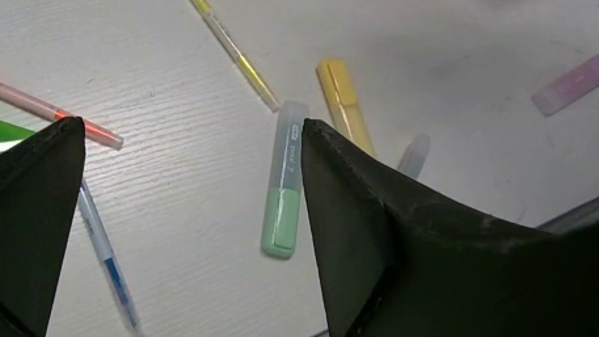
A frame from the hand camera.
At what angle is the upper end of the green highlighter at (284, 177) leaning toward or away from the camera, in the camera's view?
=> 17° away from the camera
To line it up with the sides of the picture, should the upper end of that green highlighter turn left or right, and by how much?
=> Turn it 5° left
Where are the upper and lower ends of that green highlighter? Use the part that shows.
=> (292, 101) and (277, 257)
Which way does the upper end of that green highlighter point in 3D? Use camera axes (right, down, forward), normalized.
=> (0.09, -0.95, 0.31)
